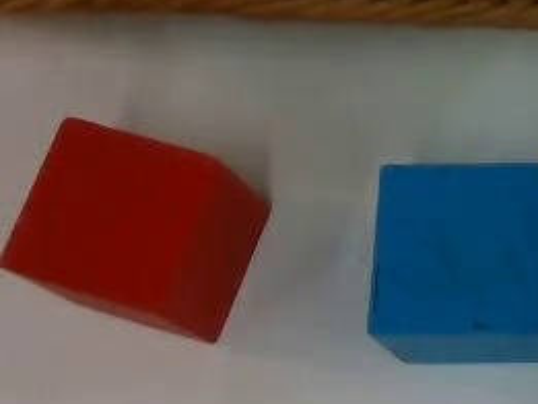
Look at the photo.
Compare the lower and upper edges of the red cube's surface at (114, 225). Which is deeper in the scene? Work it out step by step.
Normal (right, down, forward): x=-0.29, y=-0.31, z=-0.91
Result: upper
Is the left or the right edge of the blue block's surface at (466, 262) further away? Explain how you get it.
Normal (right, down, forward): x=-0.30, y=-0.33, z=-0.90
Result: left
